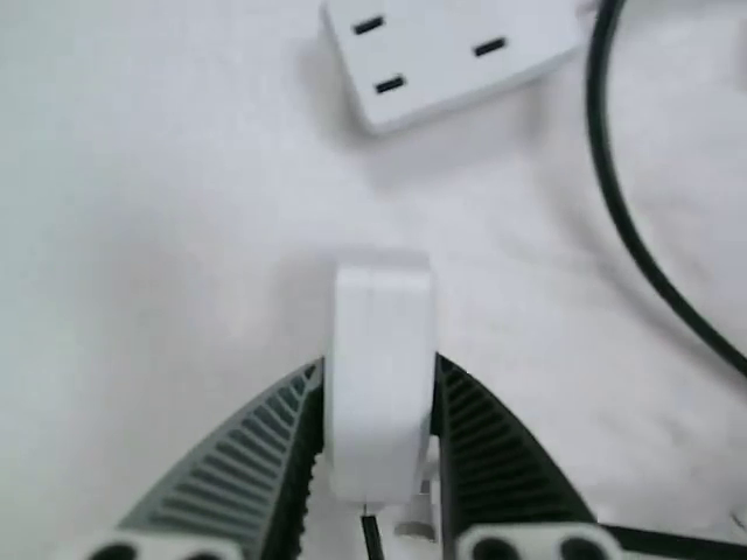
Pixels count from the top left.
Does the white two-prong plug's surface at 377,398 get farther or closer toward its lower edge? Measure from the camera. farther
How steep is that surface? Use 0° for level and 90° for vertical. 12 deg
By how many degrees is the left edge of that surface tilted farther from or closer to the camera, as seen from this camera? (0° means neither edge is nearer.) 3 deg closer
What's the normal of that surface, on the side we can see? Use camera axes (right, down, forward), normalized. [0.04, 0.15, -0.99]
